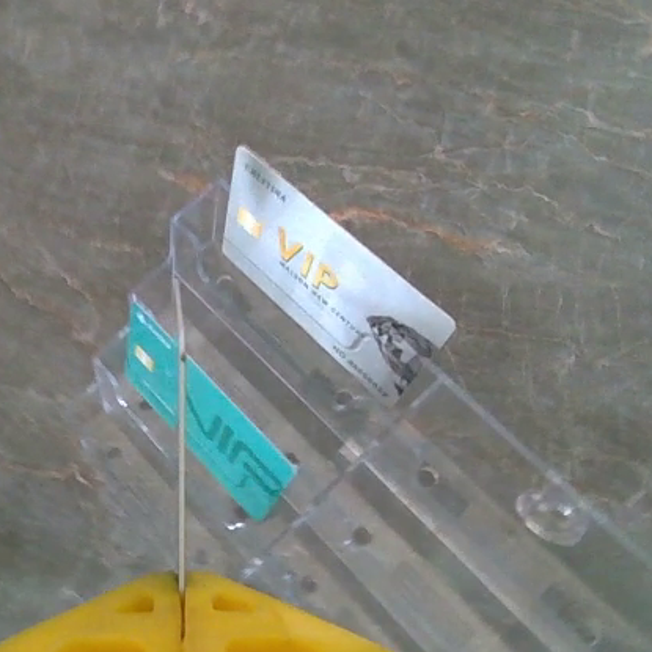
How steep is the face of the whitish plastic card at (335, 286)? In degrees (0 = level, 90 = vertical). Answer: 78°.
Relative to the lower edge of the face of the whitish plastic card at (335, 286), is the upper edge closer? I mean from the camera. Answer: Yes.
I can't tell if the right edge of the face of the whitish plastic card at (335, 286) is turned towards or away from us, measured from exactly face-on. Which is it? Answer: Towards us.
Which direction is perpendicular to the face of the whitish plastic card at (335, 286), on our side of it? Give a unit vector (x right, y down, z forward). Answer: x=-0.66, y=0.53, z=-0.53
